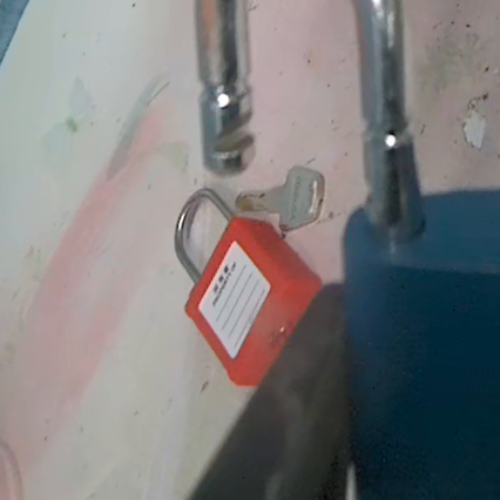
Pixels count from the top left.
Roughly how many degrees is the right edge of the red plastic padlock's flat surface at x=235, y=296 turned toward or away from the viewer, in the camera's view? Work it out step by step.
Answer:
Normal (right, down, forward): x=-0.74, y=-0.16, z=-0.66
Result: toward by 49 degrees
